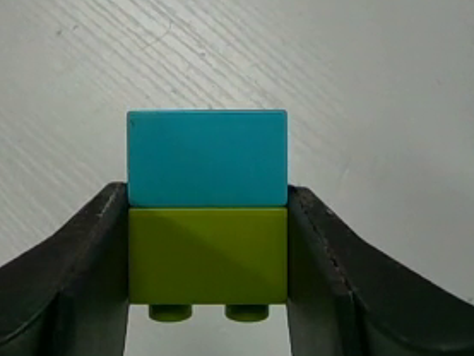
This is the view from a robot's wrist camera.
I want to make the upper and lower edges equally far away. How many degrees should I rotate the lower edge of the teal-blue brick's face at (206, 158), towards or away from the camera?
0 degrees
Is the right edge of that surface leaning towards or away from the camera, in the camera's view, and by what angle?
0 degrees
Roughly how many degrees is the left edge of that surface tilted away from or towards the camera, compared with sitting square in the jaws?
towards the camera by 1 degree
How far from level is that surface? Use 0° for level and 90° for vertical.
13 degrees
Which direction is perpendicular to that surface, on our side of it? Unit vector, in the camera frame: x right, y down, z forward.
x=0.04, y=0.03, z=-1.00
